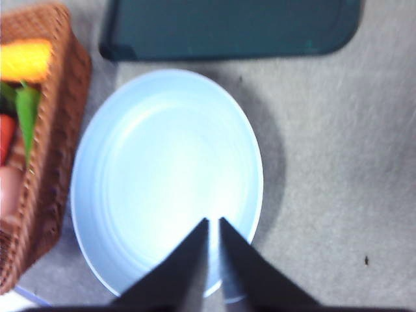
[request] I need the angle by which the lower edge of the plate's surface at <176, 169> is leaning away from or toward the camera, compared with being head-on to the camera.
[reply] toward by 8°
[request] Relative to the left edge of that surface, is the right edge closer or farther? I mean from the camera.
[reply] closer
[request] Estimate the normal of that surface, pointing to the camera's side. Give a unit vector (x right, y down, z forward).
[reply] x=-0.47, y=-0.15, z=-0.87
